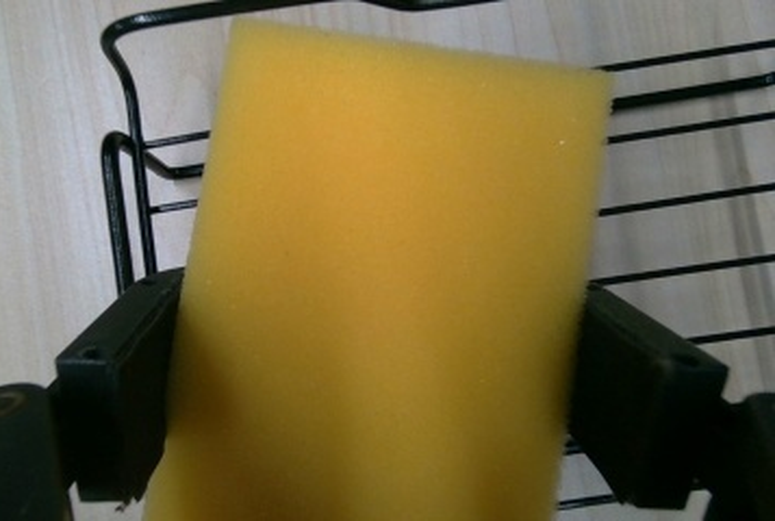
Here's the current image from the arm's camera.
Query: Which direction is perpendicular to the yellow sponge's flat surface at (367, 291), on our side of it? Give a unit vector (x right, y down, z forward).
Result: (0.11, 0.07, -0.99)
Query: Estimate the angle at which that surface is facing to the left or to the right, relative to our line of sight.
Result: 4° to the right.
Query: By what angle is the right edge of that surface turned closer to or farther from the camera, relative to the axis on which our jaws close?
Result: 3° closer to the camera.
